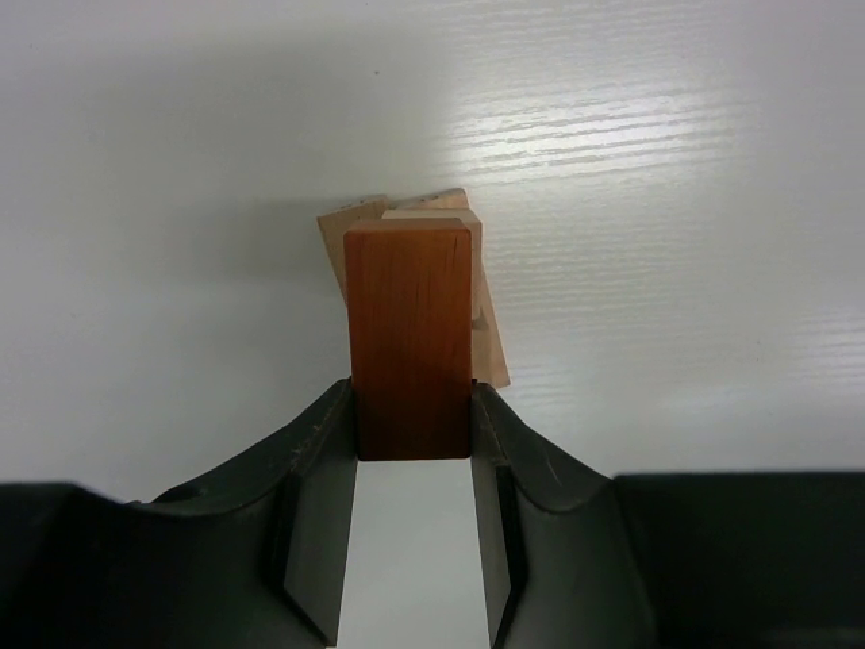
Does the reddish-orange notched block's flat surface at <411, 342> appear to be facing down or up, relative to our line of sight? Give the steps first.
Normal (right, down, forward): x=0.02, y=0.24, z=-0.97
Result: Down.

